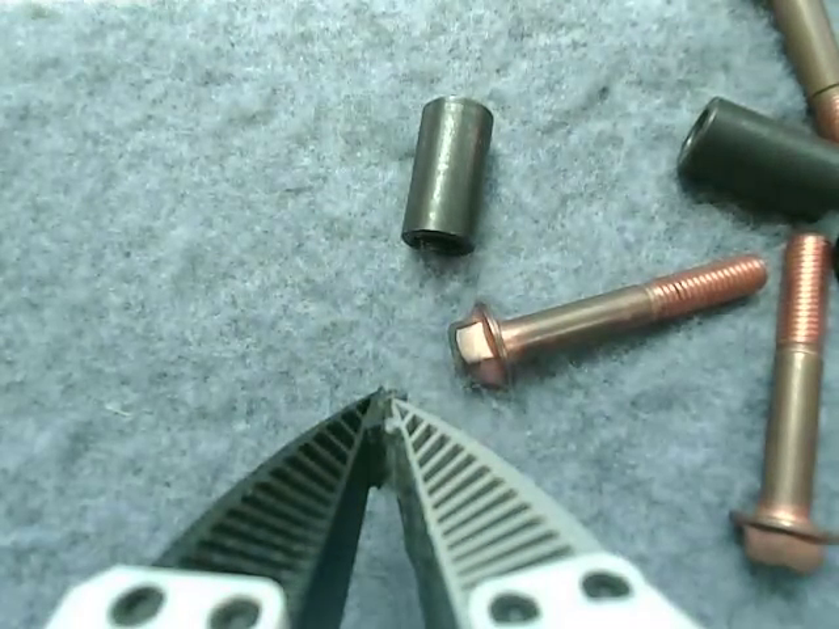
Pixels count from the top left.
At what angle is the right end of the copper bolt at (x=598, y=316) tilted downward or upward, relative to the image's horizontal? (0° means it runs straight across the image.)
15° upward.

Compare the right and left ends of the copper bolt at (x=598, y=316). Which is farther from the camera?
The right end.

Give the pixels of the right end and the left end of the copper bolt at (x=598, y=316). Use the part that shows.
(x=767, y=270) and (x=453, y=355)

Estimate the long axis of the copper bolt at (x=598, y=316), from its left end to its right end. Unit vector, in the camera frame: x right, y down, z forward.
(0.96, -0.25, 0.13)

